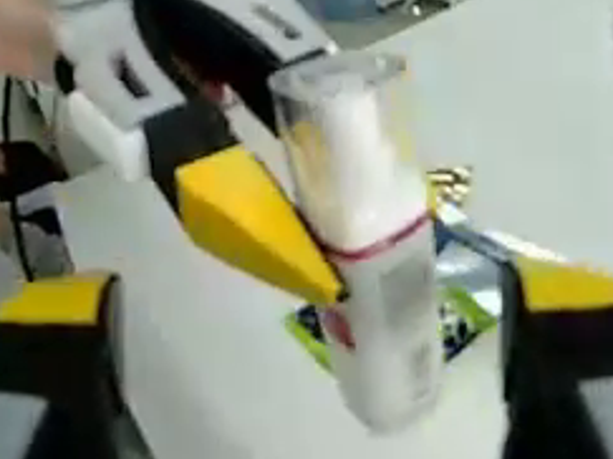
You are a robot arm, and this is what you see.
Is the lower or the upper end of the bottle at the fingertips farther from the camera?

Lower.

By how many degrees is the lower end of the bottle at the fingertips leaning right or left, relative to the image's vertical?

Right by 12°.

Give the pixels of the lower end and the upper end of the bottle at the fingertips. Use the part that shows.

<409, 426> and <332, 55>

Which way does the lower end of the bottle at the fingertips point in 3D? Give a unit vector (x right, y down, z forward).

[0.22, 0.84, 0.49]

